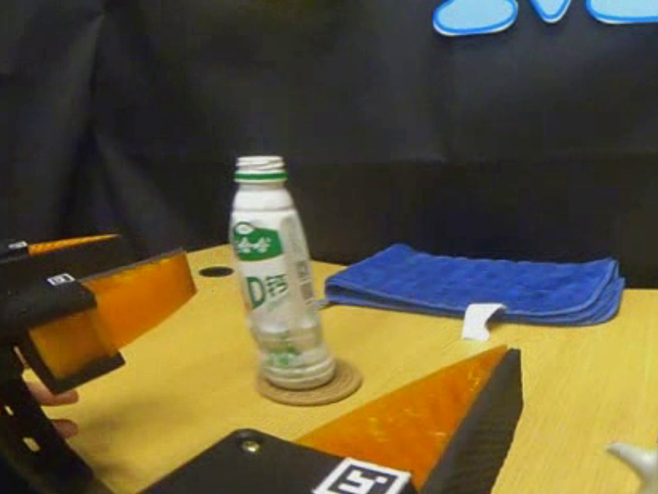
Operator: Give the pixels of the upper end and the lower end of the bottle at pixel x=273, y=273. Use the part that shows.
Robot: x=258, y=156 and x=305, y=388
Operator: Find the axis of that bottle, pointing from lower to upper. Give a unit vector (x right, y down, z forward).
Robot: (-0.10, -0.97, -0.24)
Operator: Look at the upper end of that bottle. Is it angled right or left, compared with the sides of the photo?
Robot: Left.
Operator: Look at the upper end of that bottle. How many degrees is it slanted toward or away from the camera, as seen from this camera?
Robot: 18° toward.
